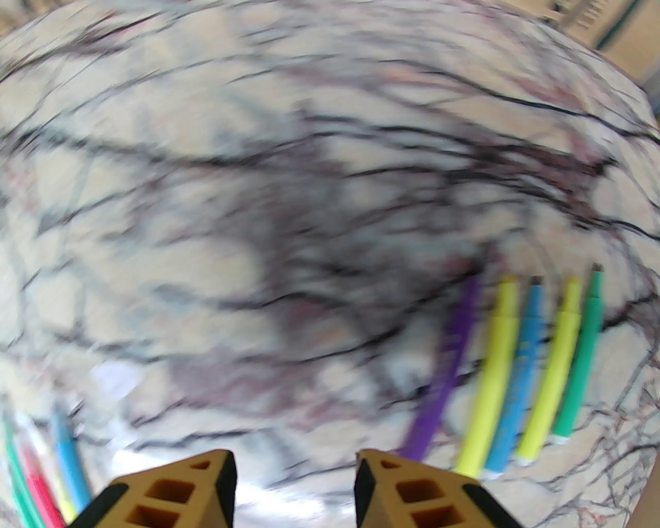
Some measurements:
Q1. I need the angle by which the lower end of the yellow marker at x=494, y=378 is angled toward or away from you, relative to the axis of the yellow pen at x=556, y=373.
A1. away from me by 4°

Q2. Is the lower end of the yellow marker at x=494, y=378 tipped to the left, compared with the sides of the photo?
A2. yep

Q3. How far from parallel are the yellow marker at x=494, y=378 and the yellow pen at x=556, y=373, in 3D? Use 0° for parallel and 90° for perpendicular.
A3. 7°

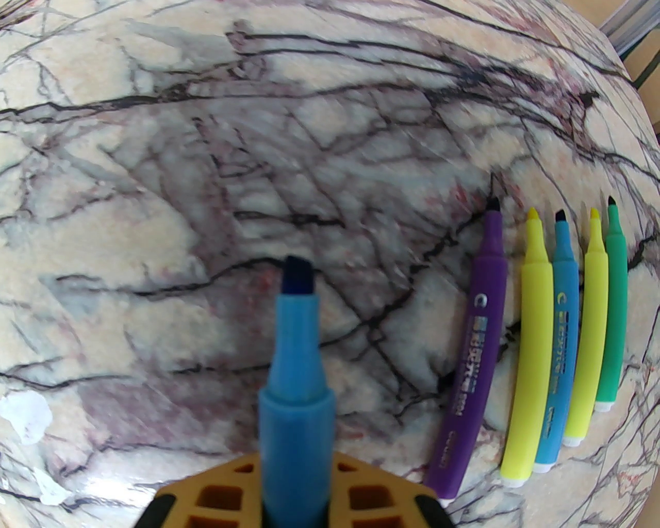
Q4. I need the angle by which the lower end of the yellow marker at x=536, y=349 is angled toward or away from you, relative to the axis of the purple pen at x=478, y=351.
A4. away from me by 6°

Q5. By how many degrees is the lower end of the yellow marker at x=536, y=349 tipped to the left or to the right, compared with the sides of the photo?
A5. to the left by 4°

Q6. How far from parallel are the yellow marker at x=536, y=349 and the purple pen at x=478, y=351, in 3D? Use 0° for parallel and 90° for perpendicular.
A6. 9°

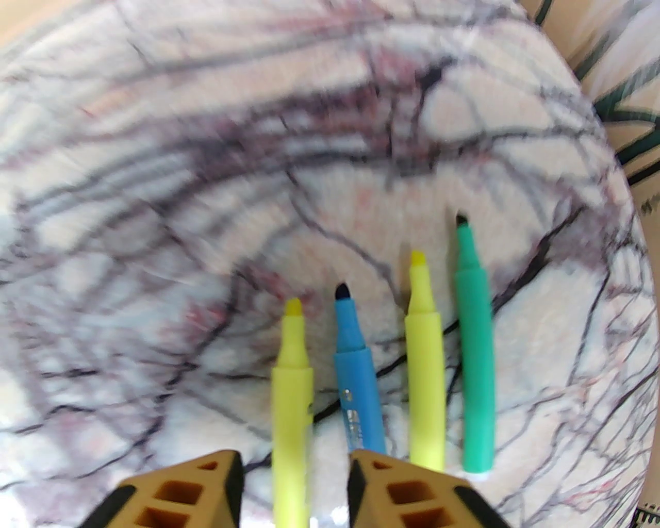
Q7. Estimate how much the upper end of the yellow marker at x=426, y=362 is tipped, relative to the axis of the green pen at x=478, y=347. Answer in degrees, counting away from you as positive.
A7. 1

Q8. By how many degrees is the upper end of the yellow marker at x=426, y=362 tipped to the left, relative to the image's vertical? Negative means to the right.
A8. 3

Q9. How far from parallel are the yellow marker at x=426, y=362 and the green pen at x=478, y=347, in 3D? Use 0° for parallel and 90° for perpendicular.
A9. 1°

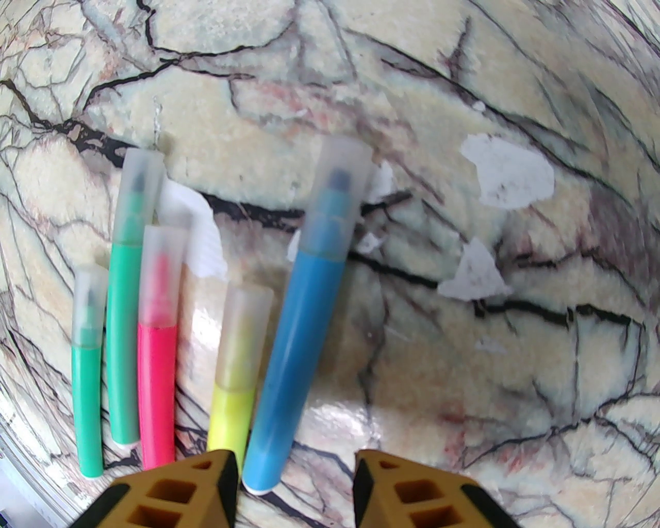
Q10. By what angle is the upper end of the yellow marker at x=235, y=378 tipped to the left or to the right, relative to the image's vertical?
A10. to the right by 9°

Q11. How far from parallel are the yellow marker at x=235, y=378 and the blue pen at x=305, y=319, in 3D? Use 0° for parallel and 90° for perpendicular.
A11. 4°

